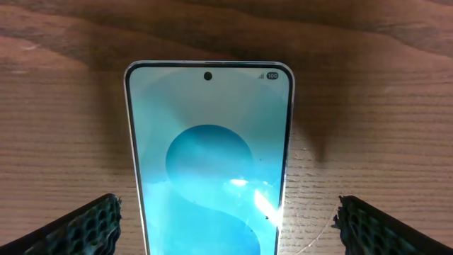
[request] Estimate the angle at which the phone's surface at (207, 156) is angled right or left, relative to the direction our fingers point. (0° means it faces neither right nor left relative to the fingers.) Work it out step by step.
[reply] Normal (right, down, forward): [-0.03, 0.29, -0.96]
Fingers: [0.01, -0.44, 0.90]
Result: left by 1°
